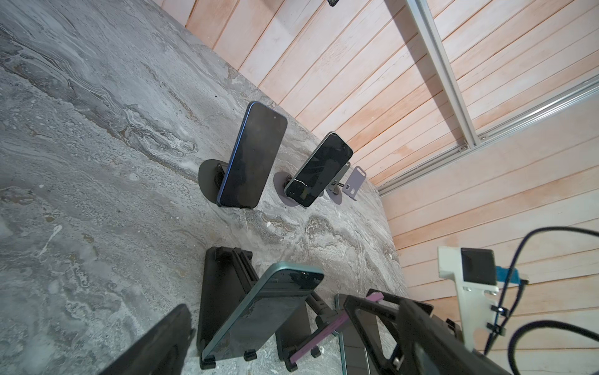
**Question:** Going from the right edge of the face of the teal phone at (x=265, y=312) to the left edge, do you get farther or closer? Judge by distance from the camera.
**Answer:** closer

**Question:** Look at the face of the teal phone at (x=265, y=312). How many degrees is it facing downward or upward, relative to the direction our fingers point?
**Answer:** 12 deg downward

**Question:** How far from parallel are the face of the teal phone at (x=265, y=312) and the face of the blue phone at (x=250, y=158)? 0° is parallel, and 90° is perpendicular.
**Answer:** 18 deg

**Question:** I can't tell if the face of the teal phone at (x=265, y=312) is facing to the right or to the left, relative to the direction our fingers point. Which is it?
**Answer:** to the right

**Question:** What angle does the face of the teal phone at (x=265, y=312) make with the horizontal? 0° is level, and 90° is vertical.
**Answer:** 65 deg

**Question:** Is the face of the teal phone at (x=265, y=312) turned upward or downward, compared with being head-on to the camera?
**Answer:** downward

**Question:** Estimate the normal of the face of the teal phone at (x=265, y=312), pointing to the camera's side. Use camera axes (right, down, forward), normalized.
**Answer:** [0.36, 0.57, -0.74]

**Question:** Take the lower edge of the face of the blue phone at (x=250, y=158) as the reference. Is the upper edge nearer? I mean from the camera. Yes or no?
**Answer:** yes

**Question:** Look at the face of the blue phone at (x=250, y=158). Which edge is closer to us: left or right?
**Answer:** the left edge

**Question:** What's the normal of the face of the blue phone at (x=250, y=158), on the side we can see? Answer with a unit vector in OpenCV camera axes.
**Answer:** [0.62, 0.40, -0.67]

